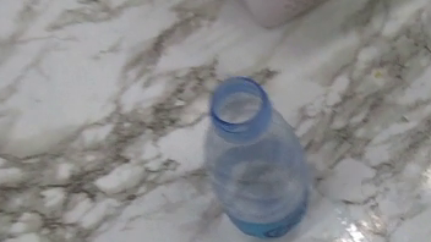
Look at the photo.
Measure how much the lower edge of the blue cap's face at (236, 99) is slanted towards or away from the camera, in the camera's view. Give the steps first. Normal (right, down, forward): x=-0.17, y=-0.47, z=-0.87
Result: 31 degrees towards
